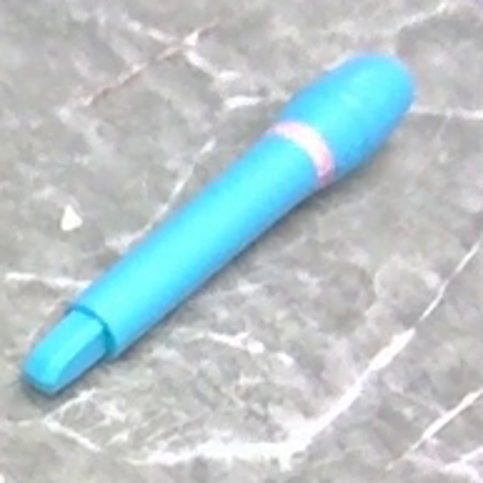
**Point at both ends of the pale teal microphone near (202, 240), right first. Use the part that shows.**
(406, 68) and (29, 385)

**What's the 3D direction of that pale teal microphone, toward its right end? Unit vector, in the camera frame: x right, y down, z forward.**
x=0.60, y=-0.54, z=0.58

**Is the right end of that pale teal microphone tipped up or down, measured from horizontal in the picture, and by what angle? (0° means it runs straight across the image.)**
40 degrees up

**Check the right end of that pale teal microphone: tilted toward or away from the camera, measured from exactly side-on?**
Away from the camera

